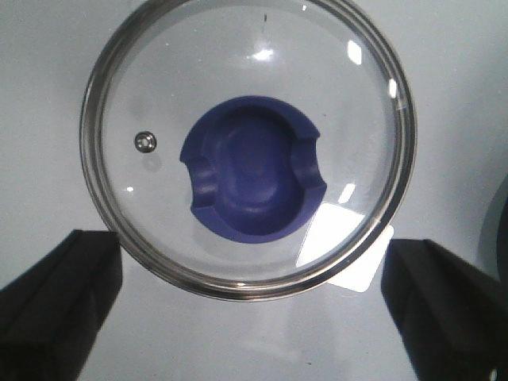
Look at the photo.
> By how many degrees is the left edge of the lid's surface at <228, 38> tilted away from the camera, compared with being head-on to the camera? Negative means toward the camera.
0
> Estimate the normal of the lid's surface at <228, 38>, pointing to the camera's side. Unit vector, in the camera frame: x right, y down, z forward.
x=0.05, y=0.25, z=-0.97
